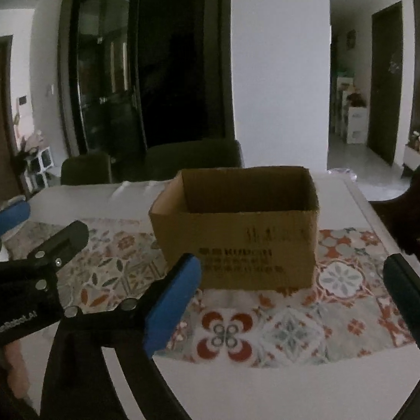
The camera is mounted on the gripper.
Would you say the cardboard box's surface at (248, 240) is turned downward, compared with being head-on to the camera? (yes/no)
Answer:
yes
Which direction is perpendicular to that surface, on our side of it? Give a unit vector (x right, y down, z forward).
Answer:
[-0.25, 0.55, -0.80]
